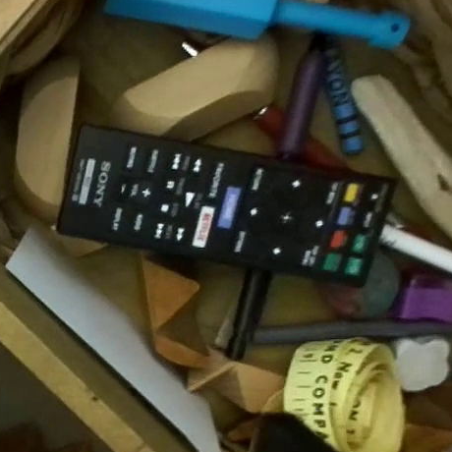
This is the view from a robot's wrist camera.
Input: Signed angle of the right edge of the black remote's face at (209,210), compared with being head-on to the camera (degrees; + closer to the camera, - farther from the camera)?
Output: -15
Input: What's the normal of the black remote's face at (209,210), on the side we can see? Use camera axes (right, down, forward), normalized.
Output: [0.28, 0.13, -0.95]
